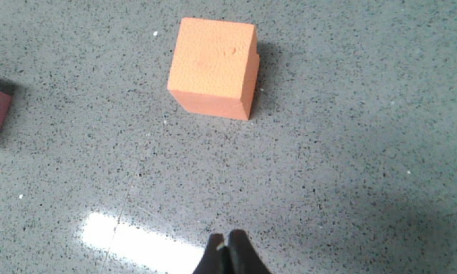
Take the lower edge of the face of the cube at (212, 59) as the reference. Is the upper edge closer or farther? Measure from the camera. Farther
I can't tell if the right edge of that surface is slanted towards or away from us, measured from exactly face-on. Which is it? Towards us
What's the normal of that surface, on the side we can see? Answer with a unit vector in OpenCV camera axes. [-0.14, -0.20, -0.97]
